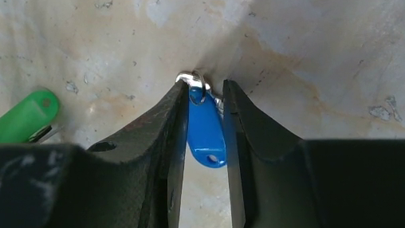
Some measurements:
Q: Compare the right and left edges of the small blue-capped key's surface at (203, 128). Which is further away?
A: Left.
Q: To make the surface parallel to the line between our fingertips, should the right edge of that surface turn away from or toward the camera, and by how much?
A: Turn it 20 degrees away from the camera.
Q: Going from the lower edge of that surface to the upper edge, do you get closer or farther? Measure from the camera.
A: Closer.
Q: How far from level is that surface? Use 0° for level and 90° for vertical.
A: 1 degree.
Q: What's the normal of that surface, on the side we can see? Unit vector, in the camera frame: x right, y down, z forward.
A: (-0.37, 0.53, -0.77)
